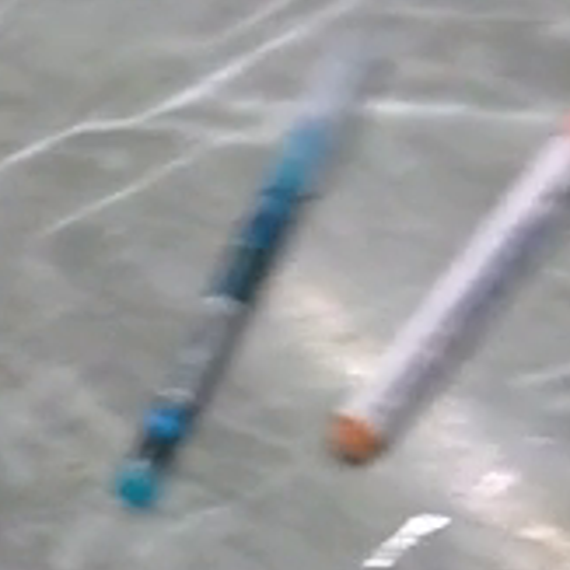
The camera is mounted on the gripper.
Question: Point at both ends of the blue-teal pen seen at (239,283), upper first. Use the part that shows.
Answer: (360,43) and (128,505)

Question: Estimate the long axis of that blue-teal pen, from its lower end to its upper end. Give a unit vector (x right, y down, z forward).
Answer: (0.40, -0.85, 0.35)

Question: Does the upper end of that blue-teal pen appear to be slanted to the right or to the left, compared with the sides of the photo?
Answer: to the right

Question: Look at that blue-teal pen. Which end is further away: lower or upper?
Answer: the upper end

